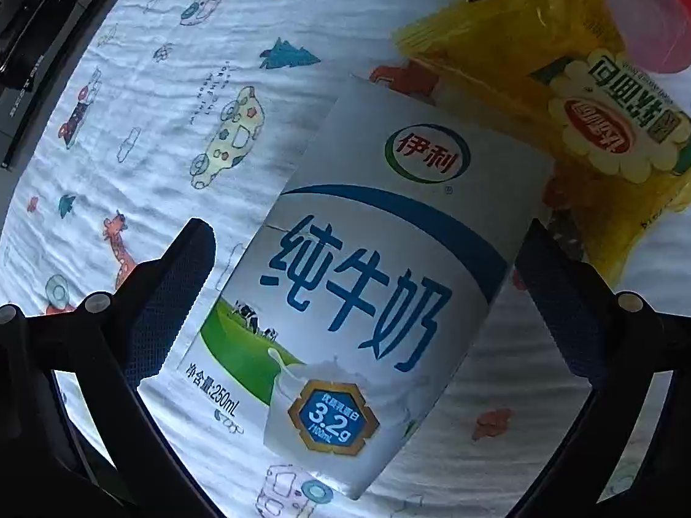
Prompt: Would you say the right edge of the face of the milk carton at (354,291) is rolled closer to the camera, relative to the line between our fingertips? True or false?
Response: true

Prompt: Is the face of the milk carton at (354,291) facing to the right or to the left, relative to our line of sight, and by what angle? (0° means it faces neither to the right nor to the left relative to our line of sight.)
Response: 14 degrees left

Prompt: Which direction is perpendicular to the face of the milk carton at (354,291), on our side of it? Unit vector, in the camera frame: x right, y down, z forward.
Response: (-0.26, -0.07, -0.96)

